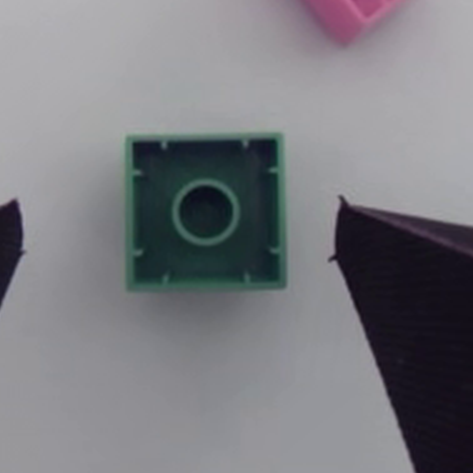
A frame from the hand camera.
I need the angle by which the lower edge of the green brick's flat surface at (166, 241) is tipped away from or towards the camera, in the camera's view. away from the camera by 7 degrees
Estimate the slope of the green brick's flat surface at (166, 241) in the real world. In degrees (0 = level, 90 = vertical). 2 degrees
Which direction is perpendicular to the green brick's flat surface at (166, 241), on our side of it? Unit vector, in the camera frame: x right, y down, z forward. [0.04, 0.11, -0.99]
